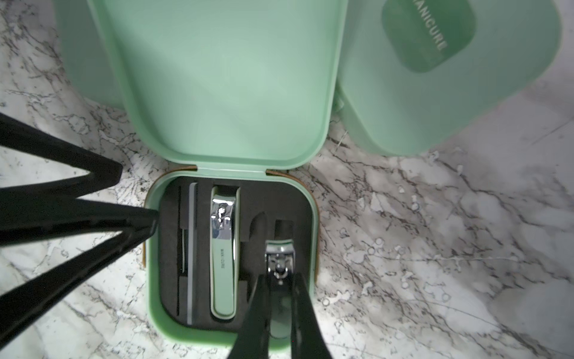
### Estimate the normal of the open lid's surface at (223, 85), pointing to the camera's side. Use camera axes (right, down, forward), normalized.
(-0.02, 0.51, -0.86)

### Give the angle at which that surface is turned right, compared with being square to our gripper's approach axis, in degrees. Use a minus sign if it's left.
-2

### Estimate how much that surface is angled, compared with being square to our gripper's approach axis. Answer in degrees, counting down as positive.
3

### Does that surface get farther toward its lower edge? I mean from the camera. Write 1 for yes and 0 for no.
1

